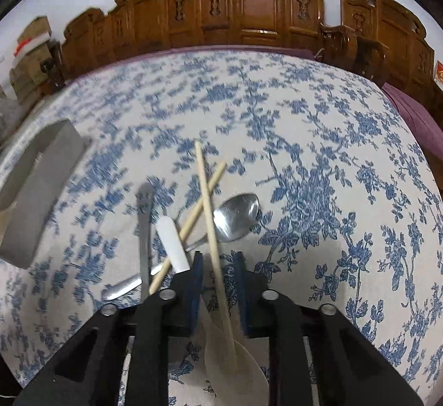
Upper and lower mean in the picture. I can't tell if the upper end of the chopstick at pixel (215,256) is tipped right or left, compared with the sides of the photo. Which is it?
left
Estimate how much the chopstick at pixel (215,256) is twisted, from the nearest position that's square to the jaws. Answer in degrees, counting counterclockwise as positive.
13
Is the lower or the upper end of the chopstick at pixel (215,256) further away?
the upper end
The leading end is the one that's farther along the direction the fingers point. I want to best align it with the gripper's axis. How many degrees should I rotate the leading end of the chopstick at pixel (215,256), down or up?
turn it down by 46 degrees
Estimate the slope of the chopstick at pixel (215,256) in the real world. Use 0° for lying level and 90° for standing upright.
0 degrees
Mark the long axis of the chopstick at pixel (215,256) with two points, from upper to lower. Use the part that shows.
(197,141) and (235,370)
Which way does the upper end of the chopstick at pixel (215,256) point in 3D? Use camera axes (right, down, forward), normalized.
[-0.17, -0.84, 0.51]
